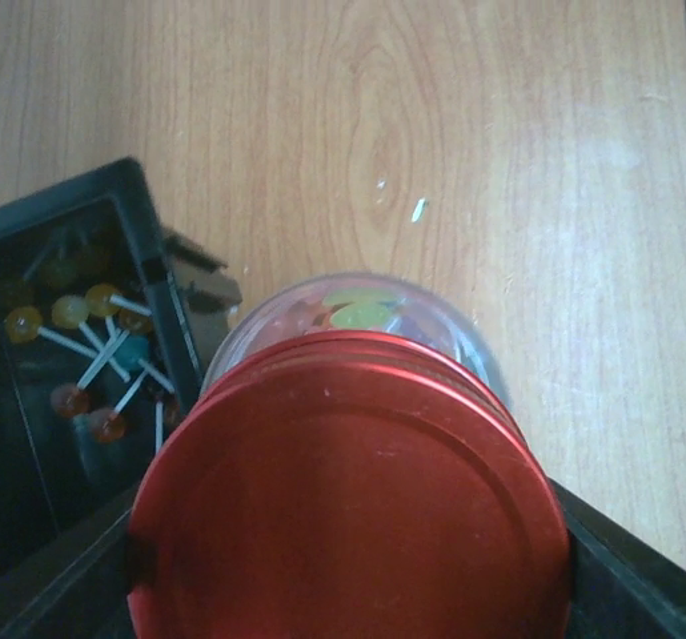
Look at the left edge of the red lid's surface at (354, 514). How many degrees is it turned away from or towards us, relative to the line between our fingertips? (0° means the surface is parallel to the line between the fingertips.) away by 5°
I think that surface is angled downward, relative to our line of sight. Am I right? yes
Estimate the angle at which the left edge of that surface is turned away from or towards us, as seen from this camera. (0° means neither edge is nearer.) away by 5°
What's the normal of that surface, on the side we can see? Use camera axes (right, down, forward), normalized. x=-0.09, y=0.13, z=-0.99
